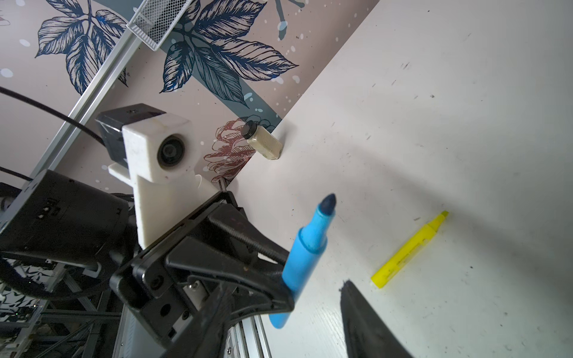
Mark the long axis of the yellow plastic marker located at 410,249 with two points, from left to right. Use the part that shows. 375,284 and 447,211
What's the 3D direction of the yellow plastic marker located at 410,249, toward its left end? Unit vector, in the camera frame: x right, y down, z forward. [-0.67, 0.73, 0.12]
